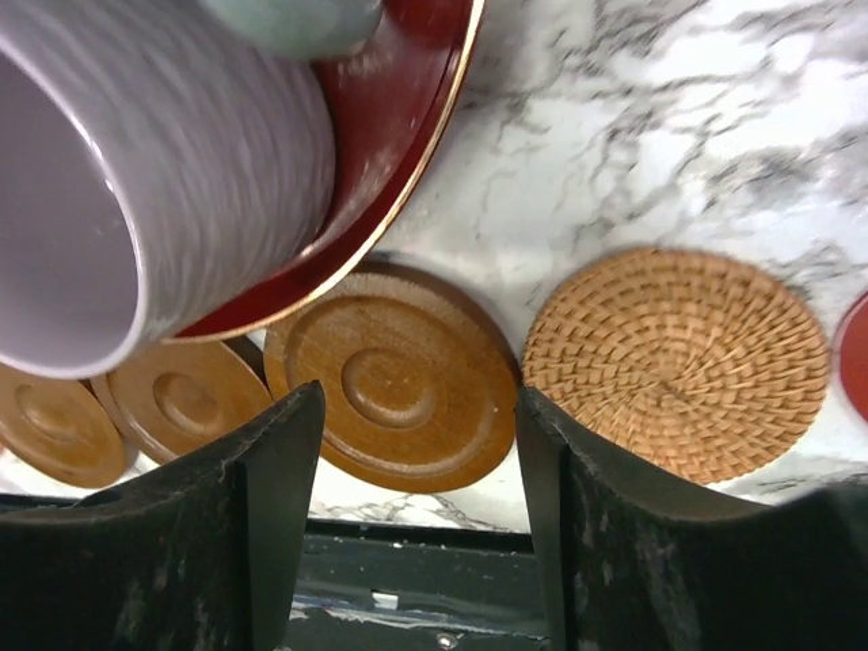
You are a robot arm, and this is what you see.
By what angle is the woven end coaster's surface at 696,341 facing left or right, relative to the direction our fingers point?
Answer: Left by 17 degrees
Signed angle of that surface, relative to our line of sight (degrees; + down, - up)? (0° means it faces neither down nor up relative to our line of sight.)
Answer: 29
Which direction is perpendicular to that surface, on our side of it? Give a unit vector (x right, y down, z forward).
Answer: [-0.28, 0.46, -0.85]
